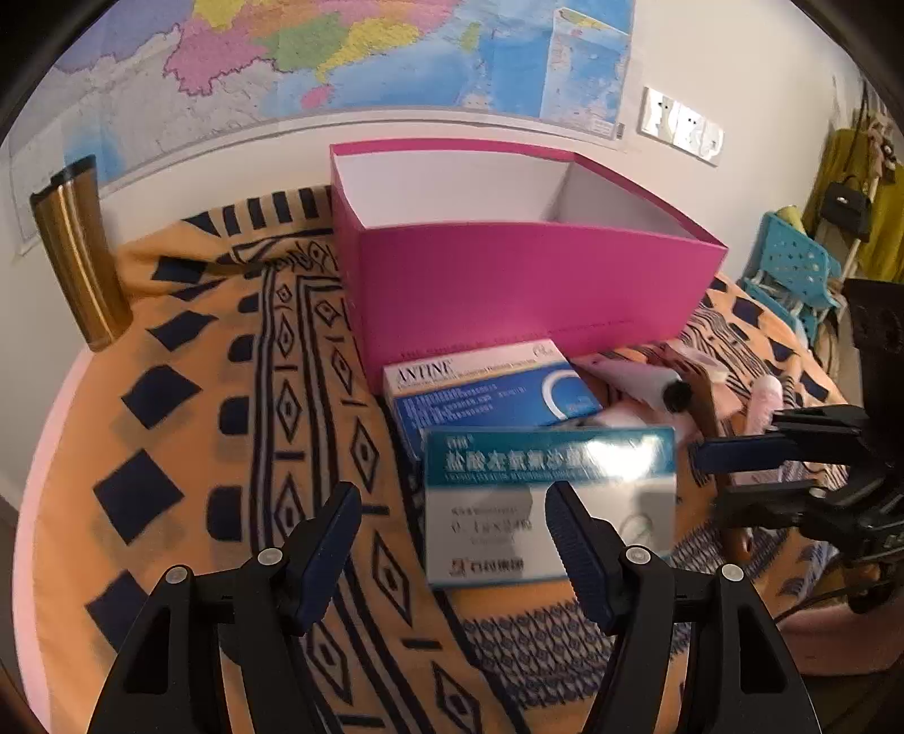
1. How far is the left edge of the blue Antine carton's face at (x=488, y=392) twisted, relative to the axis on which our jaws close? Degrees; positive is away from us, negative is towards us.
-5
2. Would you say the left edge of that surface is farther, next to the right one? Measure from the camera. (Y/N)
N
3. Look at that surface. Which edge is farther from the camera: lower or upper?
Upper.
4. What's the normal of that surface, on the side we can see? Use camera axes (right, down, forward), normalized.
x=0.10, y=-0.70, z=-0.70
